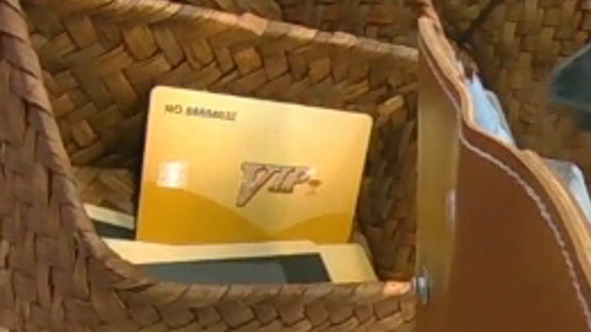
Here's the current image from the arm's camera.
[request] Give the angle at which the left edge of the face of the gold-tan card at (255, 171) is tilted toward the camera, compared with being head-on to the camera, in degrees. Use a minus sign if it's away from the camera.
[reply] 30
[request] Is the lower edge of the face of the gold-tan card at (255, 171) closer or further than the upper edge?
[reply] Further
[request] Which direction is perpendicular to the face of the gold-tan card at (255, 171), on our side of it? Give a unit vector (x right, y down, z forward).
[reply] x=0.51, y=0.29, z=-0.81
